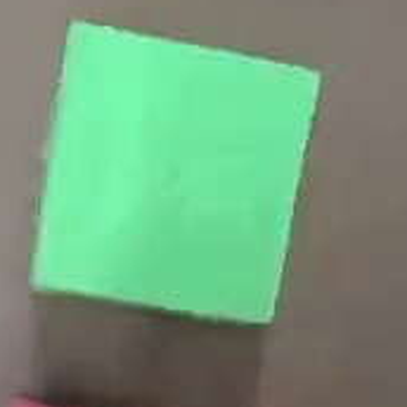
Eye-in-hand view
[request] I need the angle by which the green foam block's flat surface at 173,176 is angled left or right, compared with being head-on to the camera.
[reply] right by 12°
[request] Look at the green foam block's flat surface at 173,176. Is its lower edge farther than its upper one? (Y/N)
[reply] N
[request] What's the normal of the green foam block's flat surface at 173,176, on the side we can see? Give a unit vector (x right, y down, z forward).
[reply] (0.24, -0.12, -0.96)
